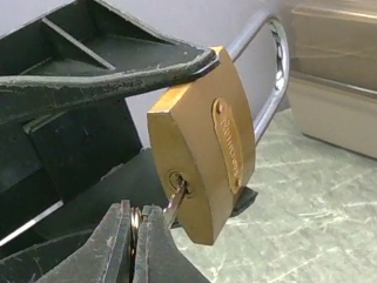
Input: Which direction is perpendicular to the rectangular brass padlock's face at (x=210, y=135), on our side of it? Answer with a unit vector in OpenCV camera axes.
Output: x=0.81, y=-0.05, z=-0.59
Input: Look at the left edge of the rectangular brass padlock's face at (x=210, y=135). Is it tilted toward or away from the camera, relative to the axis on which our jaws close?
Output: Toward the camera.
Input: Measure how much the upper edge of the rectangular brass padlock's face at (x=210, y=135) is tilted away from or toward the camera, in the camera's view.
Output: 6 degrees away from the camera.
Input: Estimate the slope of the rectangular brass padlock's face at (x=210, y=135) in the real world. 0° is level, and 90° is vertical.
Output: 79 degrees.
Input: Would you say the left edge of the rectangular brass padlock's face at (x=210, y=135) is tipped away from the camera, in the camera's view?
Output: No.
